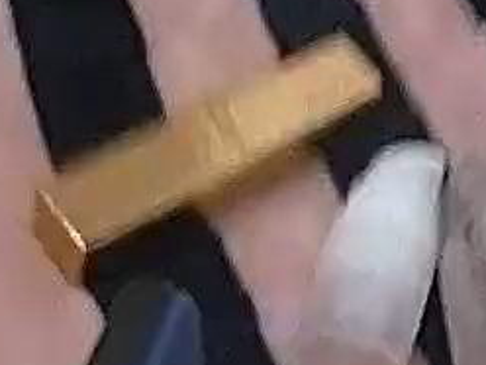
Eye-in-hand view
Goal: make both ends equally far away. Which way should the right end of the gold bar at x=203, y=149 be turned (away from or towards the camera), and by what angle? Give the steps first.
Ends: right x=372, y=62; left x=35, y=235
Axis, left to right (right, down, forward): x=0.77, y=-0.42, z=0.49
Result: Turn it towards the camera by 29 degrees
